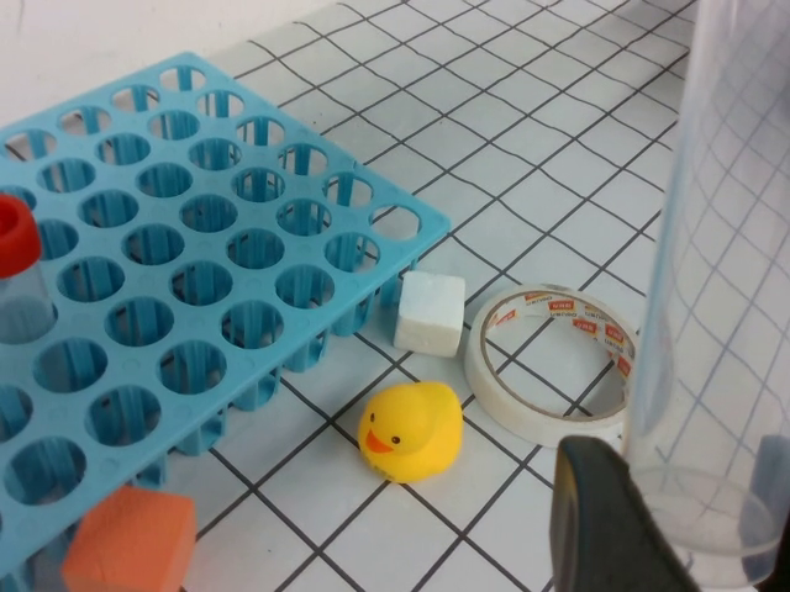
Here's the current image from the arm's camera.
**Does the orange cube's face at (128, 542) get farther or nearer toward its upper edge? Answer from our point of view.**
farther

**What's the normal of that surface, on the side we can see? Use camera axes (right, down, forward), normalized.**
(0.15, -0.67, -0.73)

